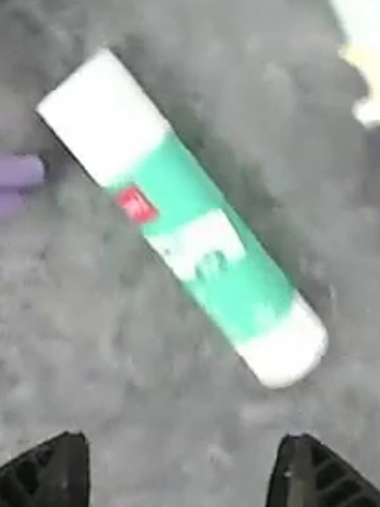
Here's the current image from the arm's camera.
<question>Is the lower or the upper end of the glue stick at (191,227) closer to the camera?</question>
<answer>The upper end.</answer>
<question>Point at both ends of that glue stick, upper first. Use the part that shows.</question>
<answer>(67,79) and (312,370)</answer>
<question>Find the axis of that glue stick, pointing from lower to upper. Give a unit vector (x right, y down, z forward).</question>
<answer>(-0.63, -0.74, -0.22)</answer>
